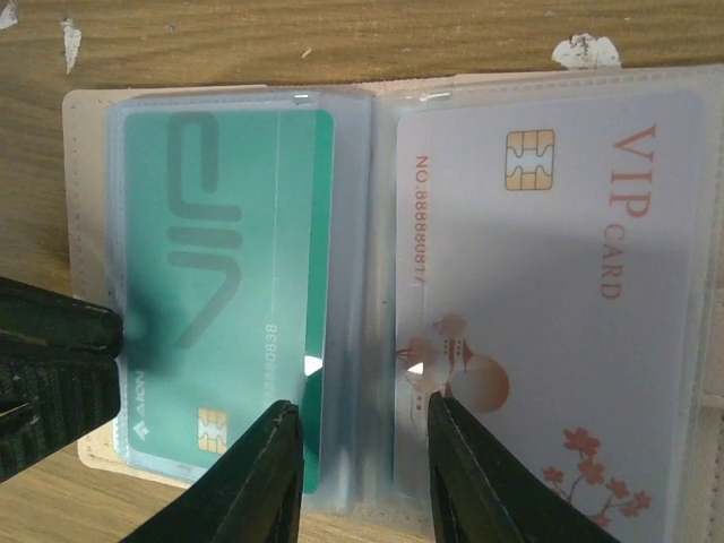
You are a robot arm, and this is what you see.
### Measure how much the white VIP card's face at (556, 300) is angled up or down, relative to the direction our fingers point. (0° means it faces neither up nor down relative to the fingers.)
up by 22 degrees

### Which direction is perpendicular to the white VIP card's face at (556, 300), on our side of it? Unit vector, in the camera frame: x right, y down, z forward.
[-0.31, 0.07, -0.95]

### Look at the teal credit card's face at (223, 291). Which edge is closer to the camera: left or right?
the right edge

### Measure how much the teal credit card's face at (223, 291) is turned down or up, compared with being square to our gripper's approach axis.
up by 22 degrees

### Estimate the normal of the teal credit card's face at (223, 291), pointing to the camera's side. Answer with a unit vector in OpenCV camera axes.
[-0.24, 0.07, -0.97]

